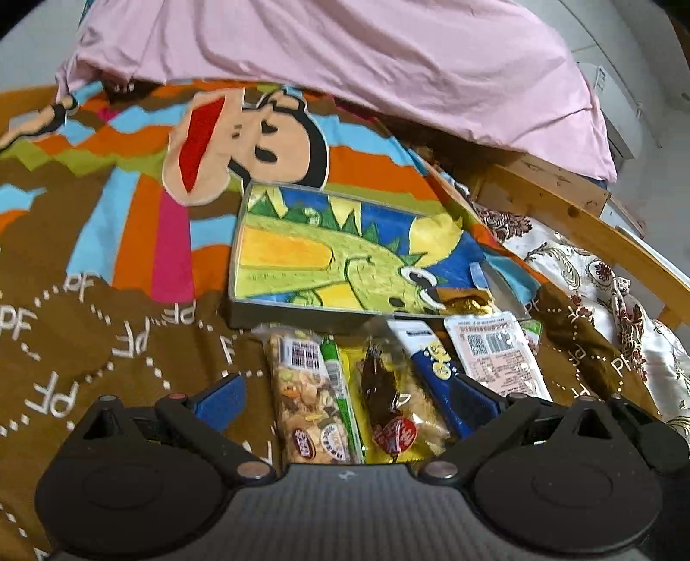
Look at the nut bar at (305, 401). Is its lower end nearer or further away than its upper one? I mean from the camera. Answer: Nearer
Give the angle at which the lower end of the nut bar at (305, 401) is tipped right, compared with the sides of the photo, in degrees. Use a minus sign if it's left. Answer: 14
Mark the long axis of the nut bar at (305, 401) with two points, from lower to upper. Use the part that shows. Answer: (323, 470) and (289, 331)
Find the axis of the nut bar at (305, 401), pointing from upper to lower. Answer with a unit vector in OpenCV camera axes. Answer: x=0.27, y=0.49, z=-0.83
